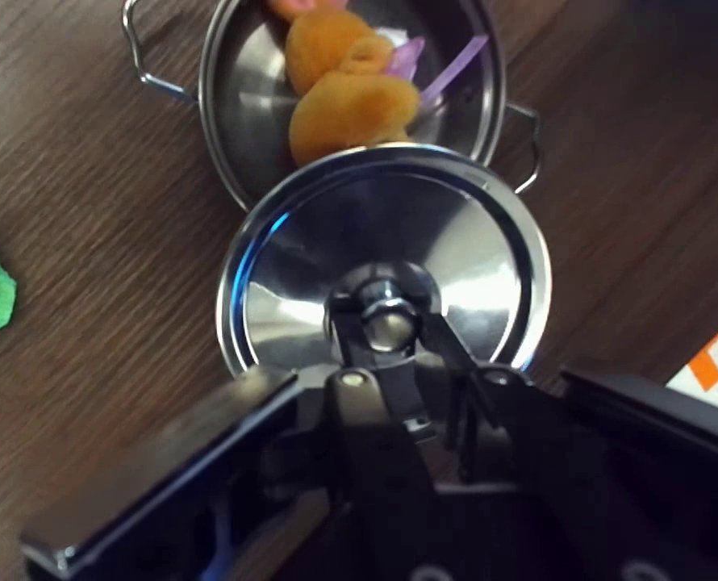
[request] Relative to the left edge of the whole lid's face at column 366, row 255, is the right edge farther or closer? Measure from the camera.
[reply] farther
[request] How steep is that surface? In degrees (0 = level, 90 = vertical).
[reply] 10 deg
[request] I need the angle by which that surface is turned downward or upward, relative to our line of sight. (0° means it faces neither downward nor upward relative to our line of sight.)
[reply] down by 16 deg
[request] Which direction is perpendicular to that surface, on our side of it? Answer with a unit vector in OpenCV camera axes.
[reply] [0.14, 0.32, -0.94]
